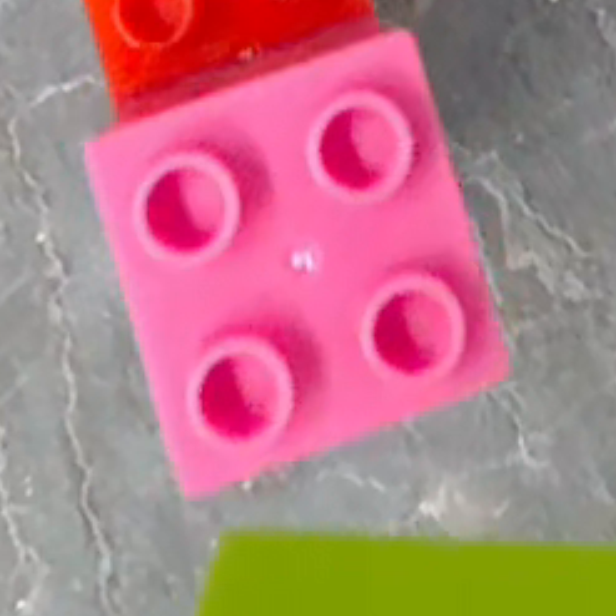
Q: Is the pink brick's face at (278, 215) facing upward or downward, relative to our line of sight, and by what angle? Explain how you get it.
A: Normal (right, down, forward): x=0.04, y=0.20, z=-0.98
Result: down by 9 deg
